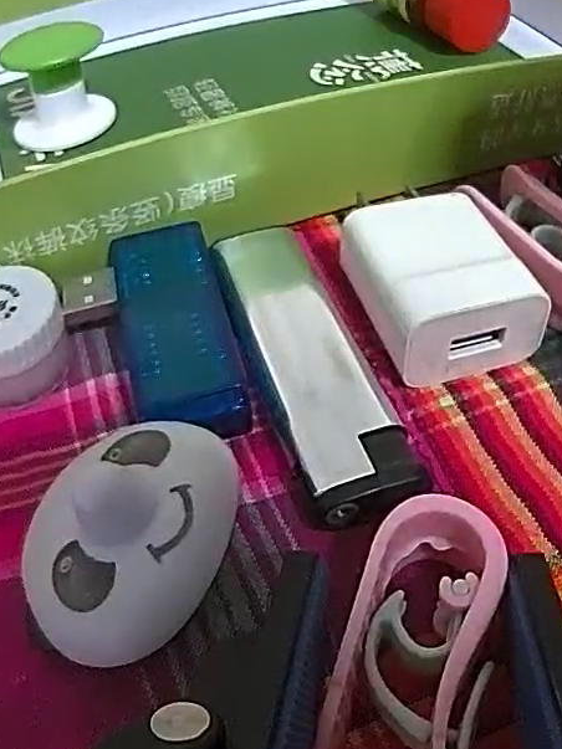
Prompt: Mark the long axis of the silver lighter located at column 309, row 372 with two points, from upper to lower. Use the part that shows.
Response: column 244, row 229 and column 377, row 514

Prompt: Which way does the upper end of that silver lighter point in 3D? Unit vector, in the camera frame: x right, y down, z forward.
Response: x=-0.30, y=-0.69, z=0.65

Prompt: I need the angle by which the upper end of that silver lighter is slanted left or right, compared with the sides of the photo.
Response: Left by 25 degrees.

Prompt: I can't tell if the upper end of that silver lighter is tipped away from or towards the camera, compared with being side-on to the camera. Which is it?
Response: Away.

